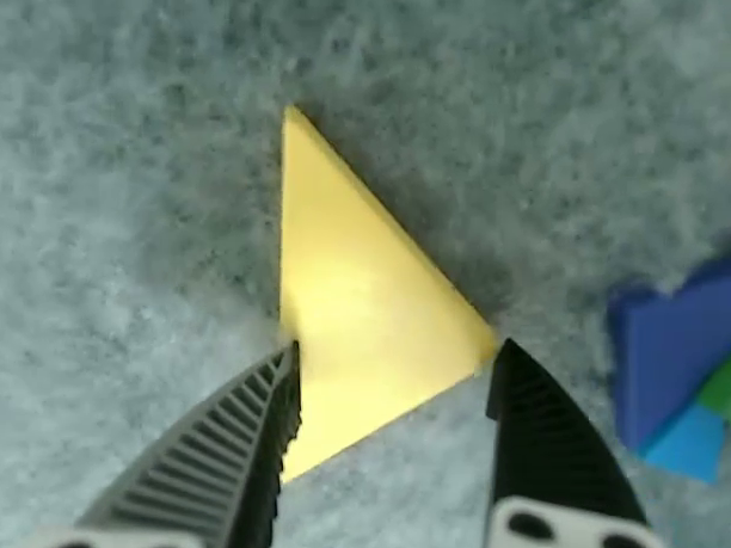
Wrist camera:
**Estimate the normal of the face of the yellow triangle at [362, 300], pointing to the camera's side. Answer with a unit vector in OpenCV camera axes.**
(0.06, 0.42, -0.91)

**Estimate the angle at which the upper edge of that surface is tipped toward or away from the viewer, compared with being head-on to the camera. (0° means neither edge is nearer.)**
toward the viewer by 28 degrees

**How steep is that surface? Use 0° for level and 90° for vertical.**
6 degrees

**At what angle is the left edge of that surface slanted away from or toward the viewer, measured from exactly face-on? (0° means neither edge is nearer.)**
toward the viewer by 3 degrees

